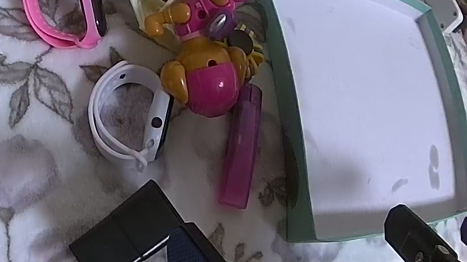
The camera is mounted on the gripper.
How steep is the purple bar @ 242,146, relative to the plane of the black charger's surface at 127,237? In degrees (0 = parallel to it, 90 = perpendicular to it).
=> 1 degree
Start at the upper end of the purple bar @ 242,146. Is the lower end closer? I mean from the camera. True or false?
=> true
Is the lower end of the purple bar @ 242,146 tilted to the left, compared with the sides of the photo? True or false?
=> true
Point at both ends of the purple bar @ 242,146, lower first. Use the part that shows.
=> 230,207 and 250,84
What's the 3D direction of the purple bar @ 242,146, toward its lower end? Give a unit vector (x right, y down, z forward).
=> x=-0.15, y=0.91, z=-0.38
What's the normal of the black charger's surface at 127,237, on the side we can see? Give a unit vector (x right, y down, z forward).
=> x=0.35, y=-0.29, z=-0.89
